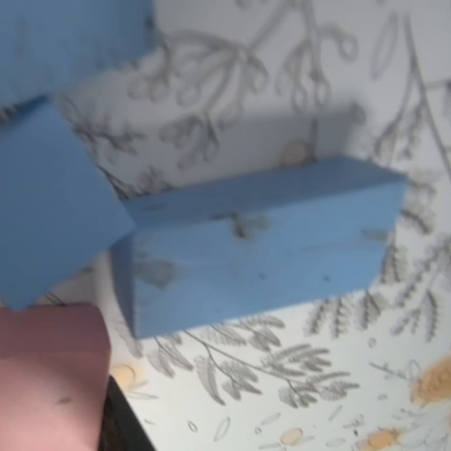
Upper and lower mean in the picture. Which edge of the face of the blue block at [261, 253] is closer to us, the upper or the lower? Upper.
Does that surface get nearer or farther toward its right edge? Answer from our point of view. Farther.
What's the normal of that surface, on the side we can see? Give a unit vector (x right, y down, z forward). (0.55, 0.44, -0.71)
